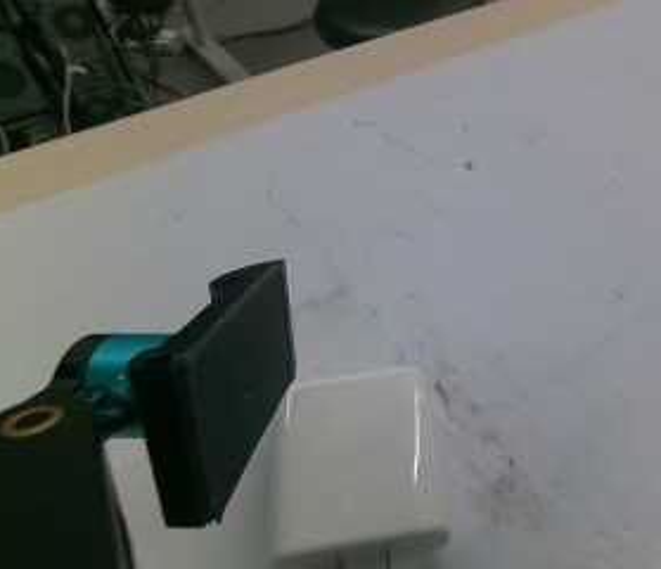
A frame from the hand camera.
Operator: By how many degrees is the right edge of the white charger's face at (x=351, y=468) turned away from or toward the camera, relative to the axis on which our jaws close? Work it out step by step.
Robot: Normal (right, down, forward): [-0.12, -0.64, -0.76]
Line between the fingertips: [0.98, 0.00, -0.21]
Result: 2° away.
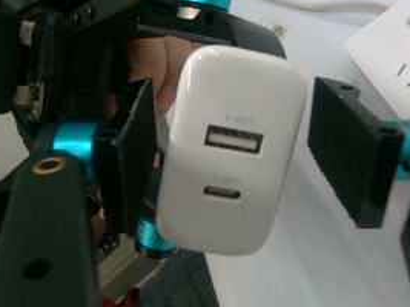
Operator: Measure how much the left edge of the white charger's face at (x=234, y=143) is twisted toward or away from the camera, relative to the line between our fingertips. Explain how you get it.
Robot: Normal (right, down, forward): [0.01, 0.21, -0.98]
Line between the fingertips: [1.00, 0.00, 0.00]
Result: 1° toward.
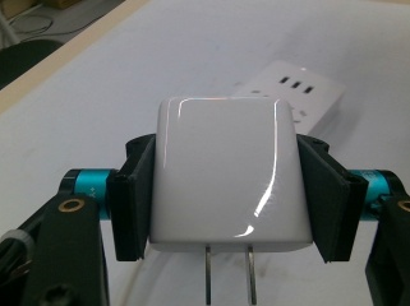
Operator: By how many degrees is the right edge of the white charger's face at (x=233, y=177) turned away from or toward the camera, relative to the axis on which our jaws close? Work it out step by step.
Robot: Normal (right, down, forward): [-0.03, -0.43, -0.90]
Line between the fingertips: [1.00, 0.00, 0.02]
Result: 3° toward.
